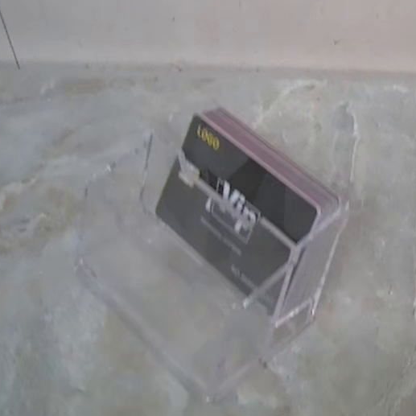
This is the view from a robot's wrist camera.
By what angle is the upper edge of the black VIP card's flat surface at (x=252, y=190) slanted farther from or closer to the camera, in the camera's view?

farther by 2°

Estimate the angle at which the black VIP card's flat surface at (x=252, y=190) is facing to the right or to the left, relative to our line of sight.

left by 43°

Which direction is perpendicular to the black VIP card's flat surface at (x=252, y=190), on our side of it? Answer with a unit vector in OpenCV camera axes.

(-0.73, 0.00, -0.68)

